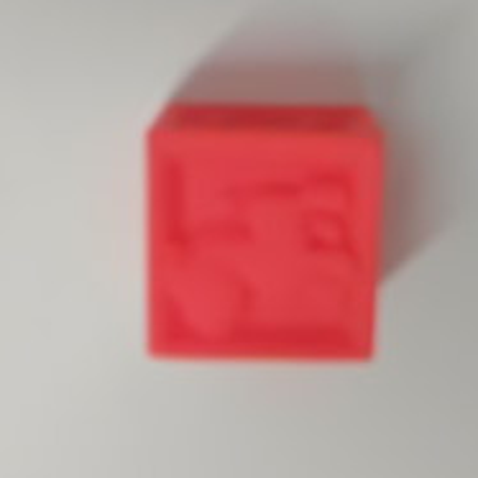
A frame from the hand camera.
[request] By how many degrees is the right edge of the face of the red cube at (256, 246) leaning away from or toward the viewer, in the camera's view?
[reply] Away by 1 deg
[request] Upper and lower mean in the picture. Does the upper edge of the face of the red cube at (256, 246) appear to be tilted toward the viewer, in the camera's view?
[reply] Yes
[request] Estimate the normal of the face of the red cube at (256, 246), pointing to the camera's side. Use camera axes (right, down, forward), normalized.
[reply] (0.00, 0.14, -0.99)
